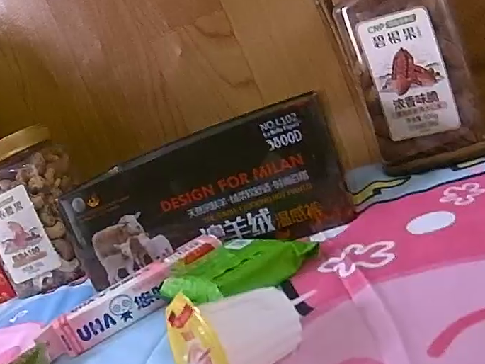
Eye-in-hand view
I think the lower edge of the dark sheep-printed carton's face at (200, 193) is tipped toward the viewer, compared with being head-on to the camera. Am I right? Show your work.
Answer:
Normal (right, down, forward): [-0.18, 0.23, -0.96]
Result: no
